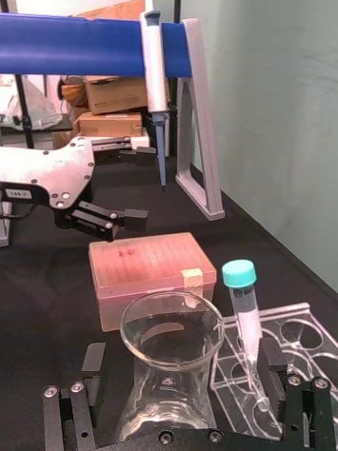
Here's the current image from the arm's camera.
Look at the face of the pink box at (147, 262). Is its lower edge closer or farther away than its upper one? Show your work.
Normal (right, down, forward): x=0.05, y=-0.85, z=-0.53
Result: closer
